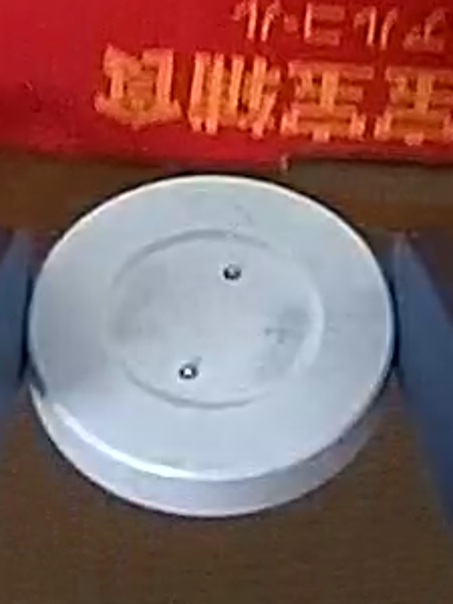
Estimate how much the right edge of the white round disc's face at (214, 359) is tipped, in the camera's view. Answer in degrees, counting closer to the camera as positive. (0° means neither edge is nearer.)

1

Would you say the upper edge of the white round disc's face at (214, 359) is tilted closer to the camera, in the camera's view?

No.

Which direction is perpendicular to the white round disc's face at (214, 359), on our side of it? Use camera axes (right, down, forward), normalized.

x=0.00, y=-0.51, z=-0.86

